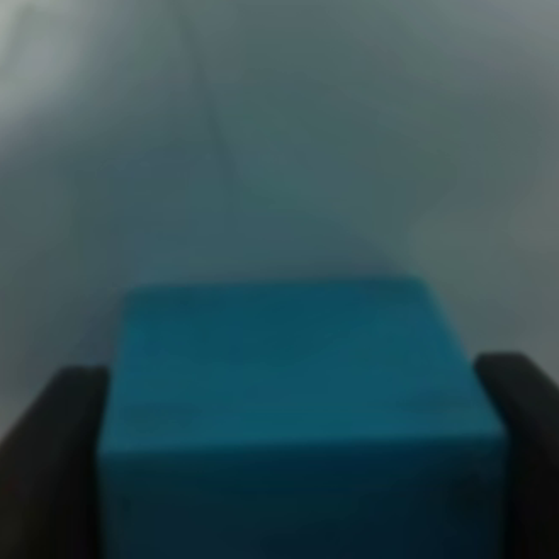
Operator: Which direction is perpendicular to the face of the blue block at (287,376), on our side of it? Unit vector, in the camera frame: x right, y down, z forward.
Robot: x=0.01, y=-0.88, z=-0.47
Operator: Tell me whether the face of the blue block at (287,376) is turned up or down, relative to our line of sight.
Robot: up
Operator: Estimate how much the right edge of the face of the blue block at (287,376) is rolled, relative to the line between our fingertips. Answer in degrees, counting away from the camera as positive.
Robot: -1
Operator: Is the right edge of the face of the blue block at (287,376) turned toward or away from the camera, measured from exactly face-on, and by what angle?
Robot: 2 degrees away from the camera
